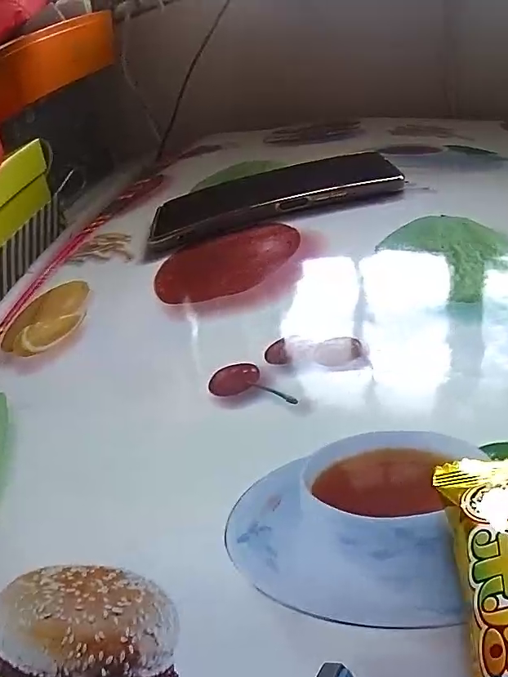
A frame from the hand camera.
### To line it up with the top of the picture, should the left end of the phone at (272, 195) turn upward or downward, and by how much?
Turn it 15° up.

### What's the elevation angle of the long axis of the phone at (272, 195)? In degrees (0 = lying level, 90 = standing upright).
1°.

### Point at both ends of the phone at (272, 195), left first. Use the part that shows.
(145, 238) and (403, 169)

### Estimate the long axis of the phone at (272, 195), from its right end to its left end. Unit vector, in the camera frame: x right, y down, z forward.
(-0.96, 0.29, 0.03)

